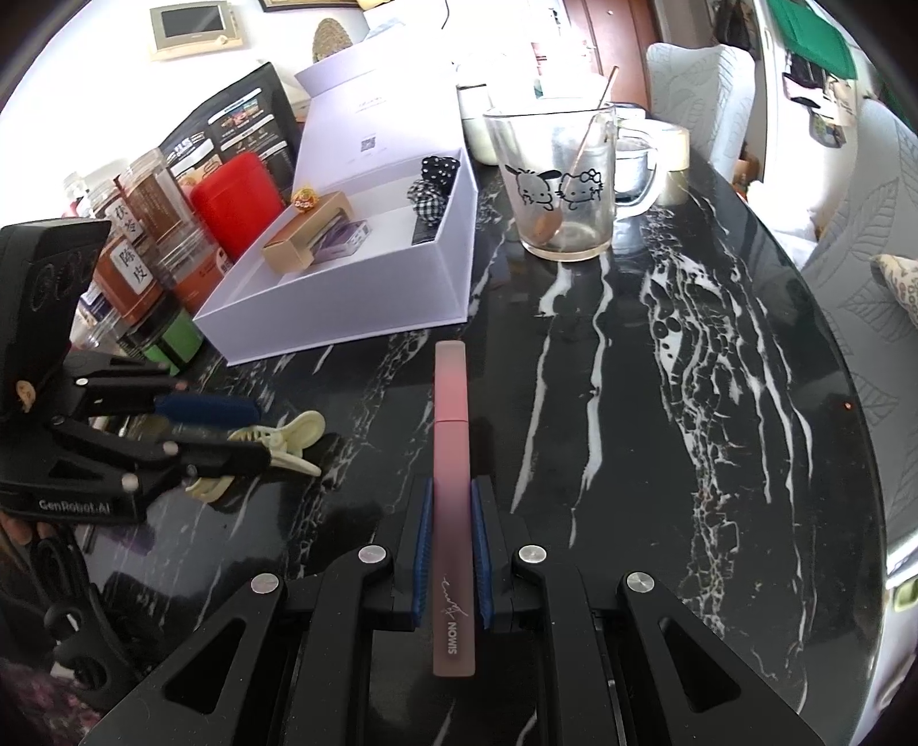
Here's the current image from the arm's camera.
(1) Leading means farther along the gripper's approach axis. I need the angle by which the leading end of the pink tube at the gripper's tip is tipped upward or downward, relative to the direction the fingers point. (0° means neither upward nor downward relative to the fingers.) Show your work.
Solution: Ends: upper (450, 341); lower (454, 676)
Axis, lower to upper (right, down, forward): [-0.02, -0.80, 0.60]
Fingers: [-0.02, -0.20, 0.98]
Result: 41° up
